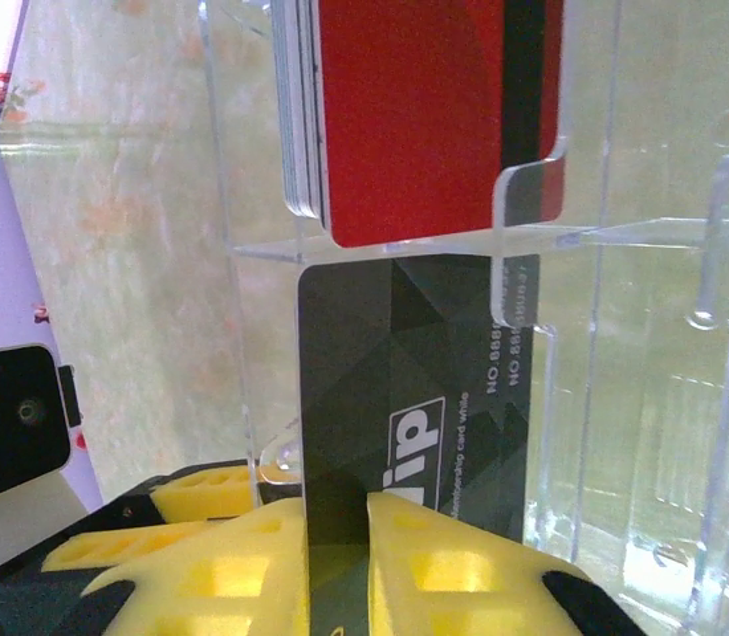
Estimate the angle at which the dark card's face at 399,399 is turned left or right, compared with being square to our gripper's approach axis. Right by 32°.
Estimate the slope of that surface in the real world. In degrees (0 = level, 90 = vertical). 79°.
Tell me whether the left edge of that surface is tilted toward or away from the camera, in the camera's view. Toward.
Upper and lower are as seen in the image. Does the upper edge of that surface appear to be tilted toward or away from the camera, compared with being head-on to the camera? Toward.
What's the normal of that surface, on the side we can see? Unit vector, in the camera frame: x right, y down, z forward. x=0.57, y=0.15, z=-0.81
